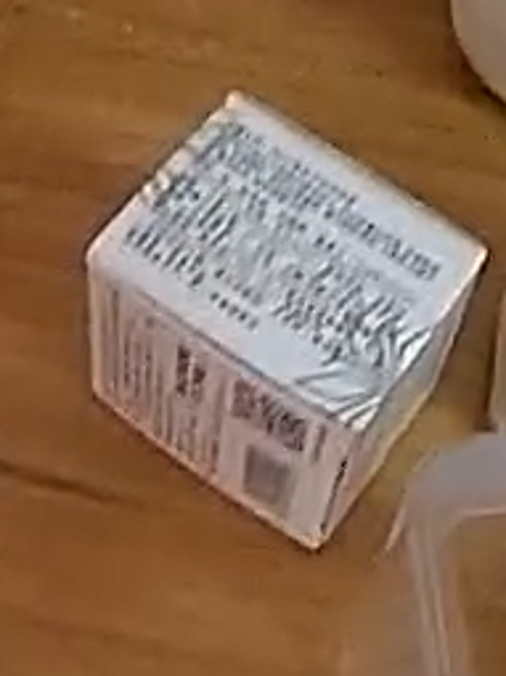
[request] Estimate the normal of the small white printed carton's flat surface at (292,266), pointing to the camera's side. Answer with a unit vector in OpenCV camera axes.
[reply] (0.05, -0.41, -0.91)
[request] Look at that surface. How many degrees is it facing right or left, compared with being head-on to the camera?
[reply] Right by 5°.
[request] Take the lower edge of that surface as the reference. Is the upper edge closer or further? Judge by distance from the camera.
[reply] Further.
